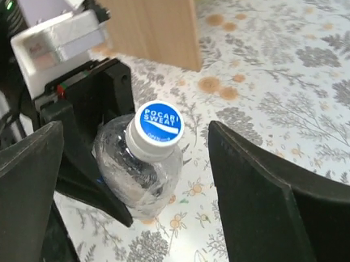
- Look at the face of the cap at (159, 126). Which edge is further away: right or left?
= right
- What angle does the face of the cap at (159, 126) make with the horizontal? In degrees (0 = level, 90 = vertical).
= 27 degrees
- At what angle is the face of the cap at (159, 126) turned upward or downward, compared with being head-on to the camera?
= 23 degrees up
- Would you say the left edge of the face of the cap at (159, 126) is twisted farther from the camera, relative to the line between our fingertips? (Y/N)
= N
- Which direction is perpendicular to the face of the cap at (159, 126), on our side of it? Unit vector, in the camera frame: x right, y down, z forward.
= [0.29, -0.36, -0.88]
